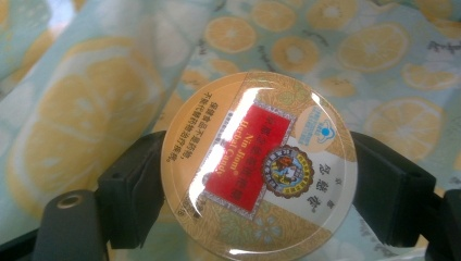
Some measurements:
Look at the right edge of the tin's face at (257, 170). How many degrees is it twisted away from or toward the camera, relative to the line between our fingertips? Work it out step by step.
Normal (right, down, forward): (-0.02, -0.28, -0.96)
Line between the fingertips: (1.00, 0.00, 0.00)
Result: 1 deg toward the camera
